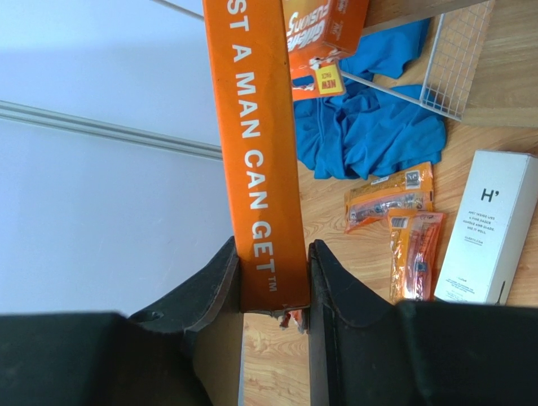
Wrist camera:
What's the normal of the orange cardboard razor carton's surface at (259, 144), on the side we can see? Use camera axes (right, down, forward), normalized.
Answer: x=-0.01, y=0.13, z=-0.99
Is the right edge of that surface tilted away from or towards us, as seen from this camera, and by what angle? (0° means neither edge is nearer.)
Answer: 2° towards
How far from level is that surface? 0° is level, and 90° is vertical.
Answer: 64°
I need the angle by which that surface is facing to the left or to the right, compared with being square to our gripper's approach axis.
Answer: 1° right
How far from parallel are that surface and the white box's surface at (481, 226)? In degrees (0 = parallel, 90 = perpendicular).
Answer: 64°
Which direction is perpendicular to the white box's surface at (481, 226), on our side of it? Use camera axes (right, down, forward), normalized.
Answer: x=-0.88, y=-0.15, z=-0.45
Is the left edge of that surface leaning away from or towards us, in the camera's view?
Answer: away
